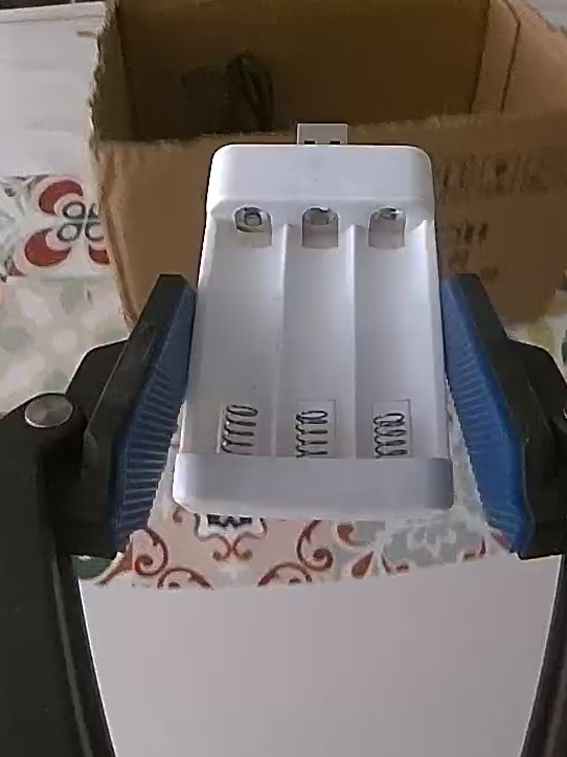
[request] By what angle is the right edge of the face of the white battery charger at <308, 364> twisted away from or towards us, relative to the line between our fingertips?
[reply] 3 deg away
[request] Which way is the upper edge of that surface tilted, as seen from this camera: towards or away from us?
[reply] away
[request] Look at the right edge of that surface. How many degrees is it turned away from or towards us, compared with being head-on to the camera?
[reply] 3 deg away
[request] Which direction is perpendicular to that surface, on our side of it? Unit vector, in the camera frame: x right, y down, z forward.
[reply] [0.02, -0.33, -0.94]
